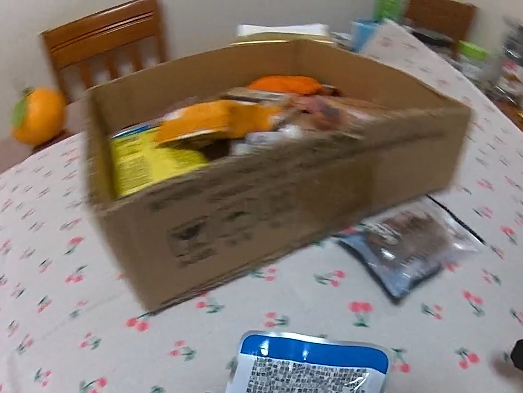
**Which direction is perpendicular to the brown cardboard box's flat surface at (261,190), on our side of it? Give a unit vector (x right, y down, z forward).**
[0.45, 0.52, -0.72]

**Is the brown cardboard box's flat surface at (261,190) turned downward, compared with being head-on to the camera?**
yes

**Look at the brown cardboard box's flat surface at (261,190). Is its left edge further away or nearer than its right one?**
nearer

